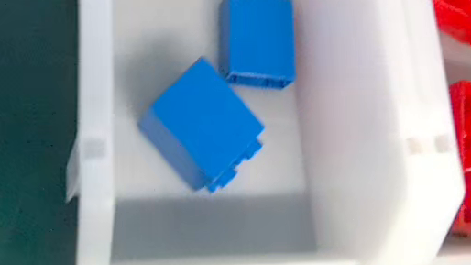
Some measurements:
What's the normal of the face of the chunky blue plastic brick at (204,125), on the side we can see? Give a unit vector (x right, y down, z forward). (0.23, -0.12, -0.96)
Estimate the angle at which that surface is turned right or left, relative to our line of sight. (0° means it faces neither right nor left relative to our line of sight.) right by 11°
